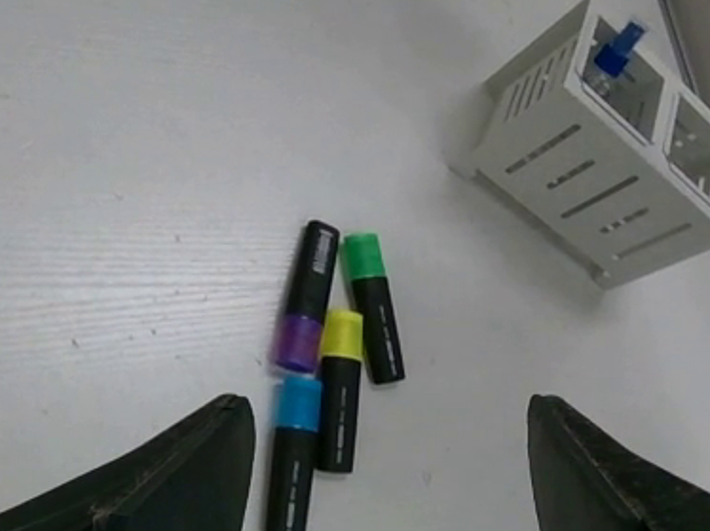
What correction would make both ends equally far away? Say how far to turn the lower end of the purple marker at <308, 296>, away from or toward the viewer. Turn it 26 degrees away from the viewer
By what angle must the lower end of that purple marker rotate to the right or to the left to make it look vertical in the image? Turn it 12 degrees to the right
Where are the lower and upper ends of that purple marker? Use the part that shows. <292, 370> and <324, 222>
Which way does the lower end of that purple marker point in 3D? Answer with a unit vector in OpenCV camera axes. x=-0.17, y=0.86, z=-0.48
